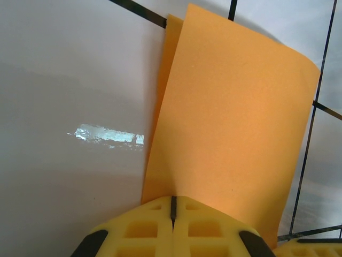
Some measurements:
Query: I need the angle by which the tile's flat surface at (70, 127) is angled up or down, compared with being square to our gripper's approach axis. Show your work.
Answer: Normal (right, down, forward): x=0.53, y=0.09, z=-0.85
Fingers: x=0.00, y=-0.44, z=0.90
Result: 20° up
